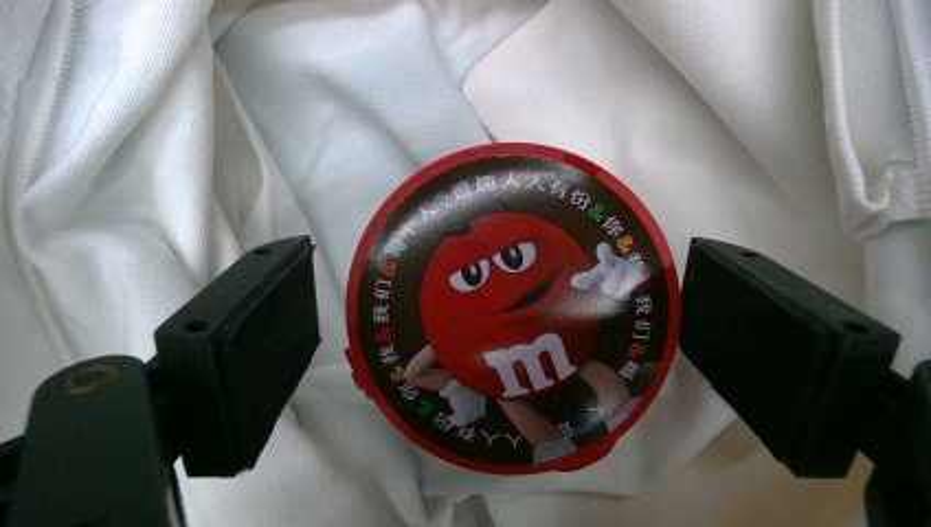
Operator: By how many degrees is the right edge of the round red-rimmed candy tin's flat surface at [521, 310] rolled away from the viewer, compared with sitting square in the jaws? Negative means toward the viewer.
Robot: -1
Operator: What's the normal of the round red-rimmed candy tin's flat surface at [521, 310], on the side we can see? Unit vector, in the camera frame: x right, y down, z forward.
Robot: (-0.01, 0.03, -1.00)
